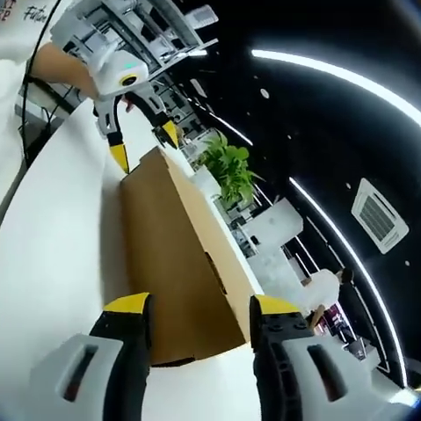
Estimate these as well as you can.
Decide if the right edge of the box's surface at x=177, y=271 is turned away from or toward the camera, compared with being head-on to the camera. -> Toward.
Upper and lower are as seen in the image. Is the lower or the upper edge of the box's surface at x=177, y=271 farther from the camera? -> Upper.
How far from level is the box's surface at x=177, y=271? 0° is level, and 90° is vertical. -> 89 degrees.
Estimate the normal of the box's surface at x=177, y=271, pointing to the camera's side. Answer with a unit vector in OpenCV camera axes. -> (-0.48, -0.45, -0.75)
